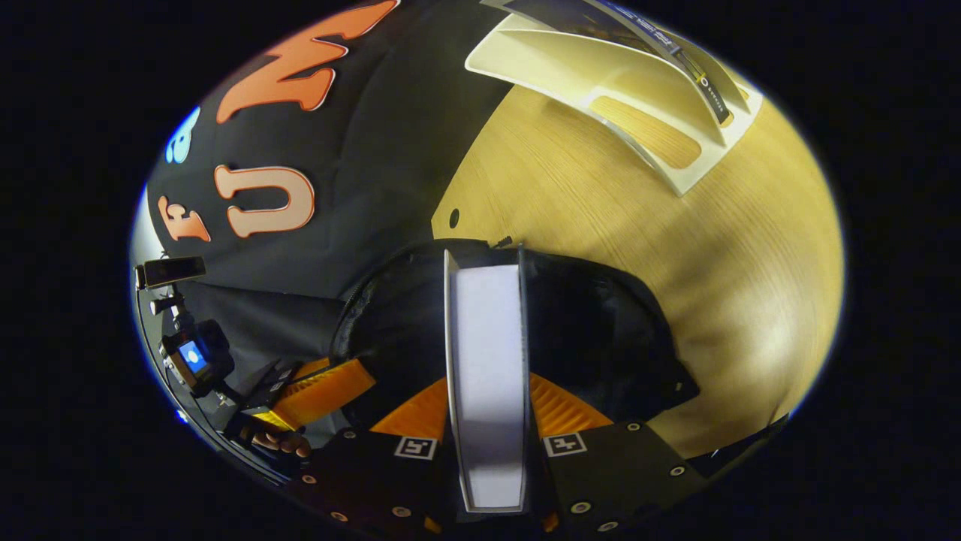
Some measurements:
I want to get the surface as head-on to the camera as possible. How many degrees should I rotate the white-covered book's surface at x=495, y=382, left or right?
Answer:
turn it 2 degrees right
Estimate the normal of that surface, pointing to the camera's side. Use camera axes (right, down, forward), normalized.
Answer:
x=-0.09, y=-0.31, z=-0.95
